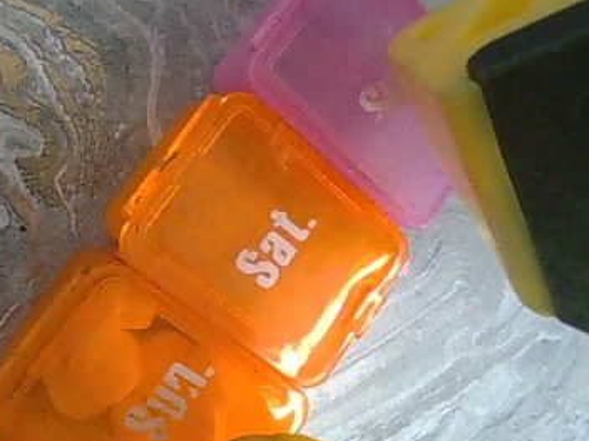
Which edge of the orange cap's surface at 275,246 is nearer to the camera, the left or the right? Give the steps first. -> Normal (right, down, forward): [0.36, 0.03, -0.93]
Result: The left edge.
